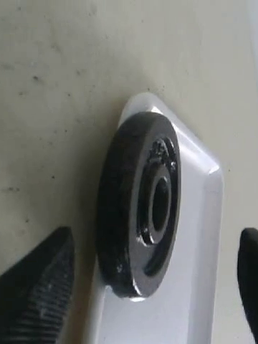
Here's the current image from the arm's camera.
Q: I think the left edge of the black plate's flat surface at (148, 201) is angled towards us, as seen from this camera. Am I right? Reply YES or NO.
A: YES
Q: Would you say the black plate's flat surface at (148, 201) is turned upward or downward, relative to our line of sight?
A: Down
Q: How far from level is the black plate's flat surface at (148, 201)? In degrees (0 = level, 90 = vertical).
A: 7°
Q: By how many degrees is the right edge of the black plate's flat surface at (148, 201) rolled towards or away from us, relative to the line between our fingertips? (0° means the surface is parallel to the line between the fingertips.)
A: Away by 71°
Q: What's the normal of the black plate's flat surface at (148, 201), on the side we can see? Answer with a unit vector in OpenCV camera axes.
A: [0.91, 0.08, -0.40]
